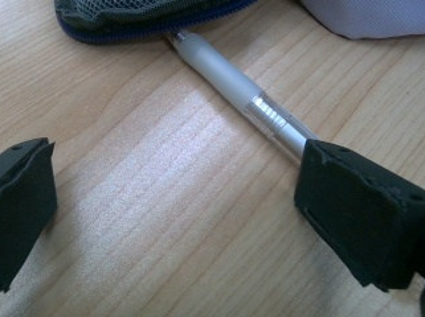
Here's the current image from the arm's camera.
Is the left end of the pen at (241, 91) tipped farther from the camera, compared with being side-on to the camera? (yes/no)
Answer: Yes.
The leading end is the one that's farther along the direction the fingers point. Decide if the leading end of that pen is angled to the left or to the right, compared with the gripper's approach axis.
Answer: Left.
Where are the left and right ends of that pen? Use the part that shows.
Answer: (174, 31) and (309, 154)
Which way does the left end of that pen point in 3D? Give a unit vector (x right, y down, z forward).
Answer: (-0.67, -0.72, 0.18)
